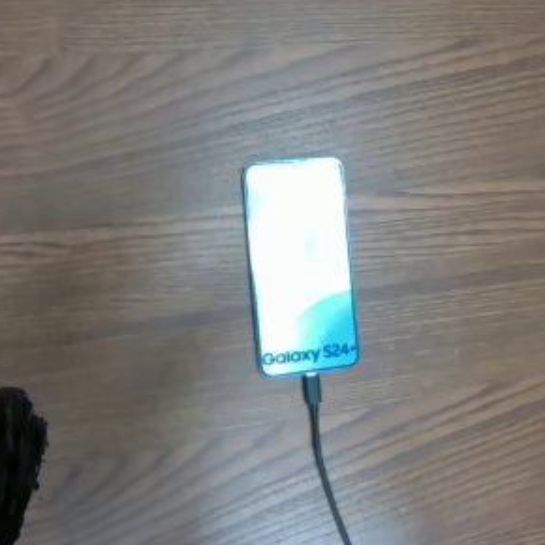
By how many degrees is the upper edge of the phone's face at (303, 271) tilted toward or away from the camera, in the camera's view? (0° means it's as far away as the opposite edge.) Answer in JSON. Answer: {"direction": "toward", "degrees": 2}
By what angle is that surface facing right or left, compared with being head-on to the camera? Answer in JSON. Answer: {"direction": "right", "degrees": 10}
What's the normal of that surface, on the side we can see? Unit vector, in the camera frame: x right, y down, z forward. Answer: (0.12, 0.03, -0.99)
